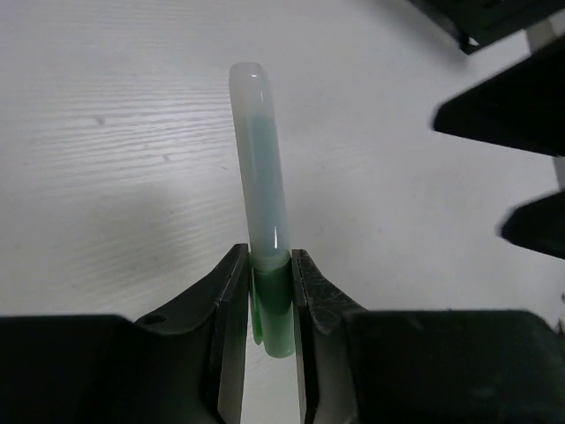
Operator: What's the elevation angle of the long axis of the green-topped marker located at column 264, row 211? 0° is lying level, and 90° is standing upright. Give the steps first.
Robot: Ends: upper column 246, row 63; lower column 281, row 357
Axis, lower to upper (right, down, forward): x=-0.12, y=-0.99, z=-0.07
Up: x=0.54, y=-0.10, z=-0.83
Result: 6°.
